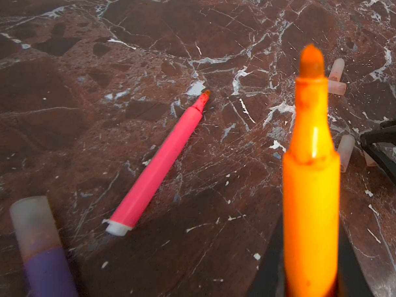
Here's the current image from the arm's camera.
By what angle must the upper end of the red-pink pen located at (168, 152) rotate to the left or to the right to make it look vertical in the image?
Turn it 33 deg left
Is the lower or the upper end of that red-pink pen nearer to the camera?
Lower
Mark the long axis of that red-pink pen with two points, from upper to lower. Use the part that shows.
(208, 90) and (114, 235)
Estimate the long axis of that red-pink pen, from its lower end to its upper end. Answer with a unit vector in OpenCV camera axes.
(0.44, -0.84, 0.31)
